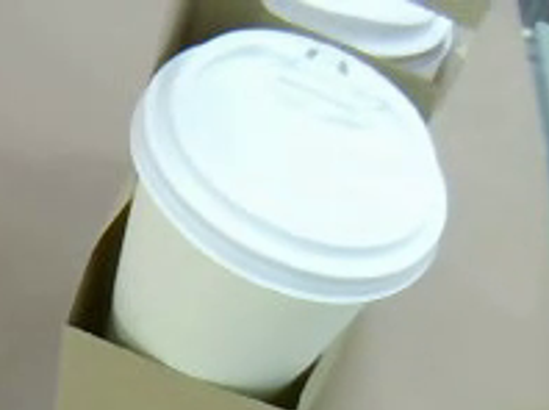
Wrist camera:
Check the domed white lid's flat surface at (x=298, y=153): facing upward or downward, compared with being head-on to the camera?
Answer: Upward
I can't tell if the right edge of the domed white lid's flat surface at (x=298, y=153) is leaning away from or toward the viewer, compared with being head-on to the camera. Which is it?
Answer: Away from the viewer
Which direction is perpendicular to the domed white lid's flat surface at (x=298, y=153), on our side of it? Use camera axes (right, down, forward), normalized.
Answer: (0.27, -0.55, -0.79)
